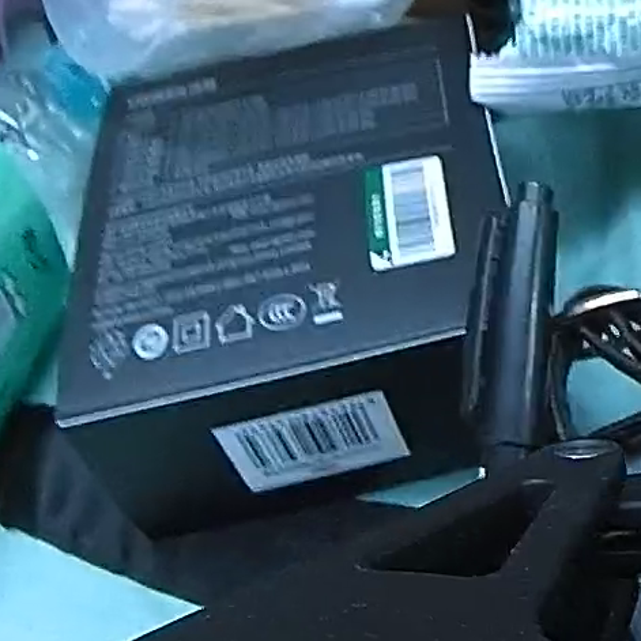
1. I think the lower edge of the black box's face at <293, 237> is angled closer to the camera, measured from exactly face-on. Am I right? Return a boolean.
true
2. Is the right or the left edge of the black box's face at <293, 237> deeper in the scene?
the left edge
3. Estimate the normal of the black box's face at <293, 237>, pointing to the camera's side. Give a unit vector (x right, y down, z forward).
x=-0.28, y=-0.62, z=-0.73
